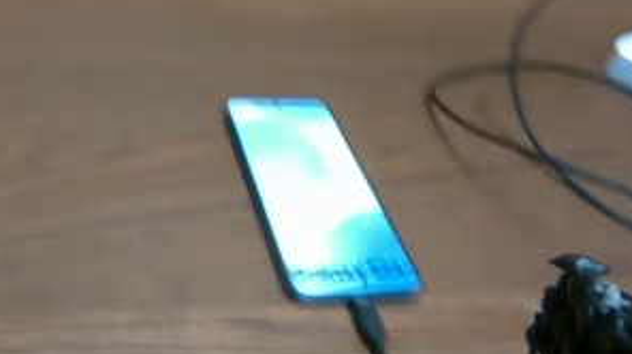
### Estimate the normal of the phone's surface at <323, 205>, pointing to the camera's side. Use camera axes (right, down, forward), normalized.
[0.27, -0.72, -0.64]

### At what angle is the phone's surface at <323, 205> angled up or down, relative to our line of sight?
up by 46 deg

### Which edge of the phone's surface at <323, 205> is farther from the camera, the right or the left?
the right edge

